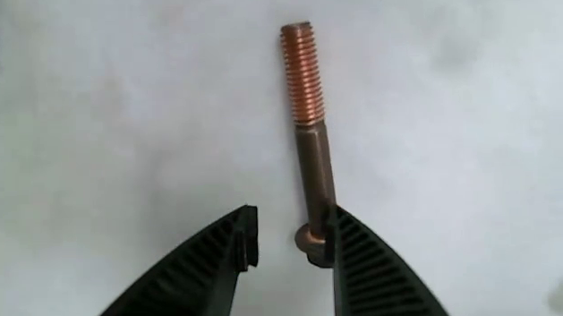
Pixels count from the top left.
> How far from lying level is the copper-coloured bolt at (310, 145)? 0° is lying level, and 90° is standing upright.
1°
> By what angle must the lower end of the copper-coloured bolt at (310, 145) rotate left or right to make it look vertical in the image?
Turn it left by 5°
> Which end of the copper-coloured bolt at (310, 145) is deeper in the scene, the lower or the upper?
The lower end
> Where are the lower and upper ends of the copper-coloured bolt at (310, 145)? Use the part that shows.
(320, 265) and (300, 22)
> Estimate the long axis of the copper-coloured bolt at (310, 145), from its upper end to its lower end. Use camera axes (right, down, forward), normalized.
x=0.11, y=0.93, z=0.36
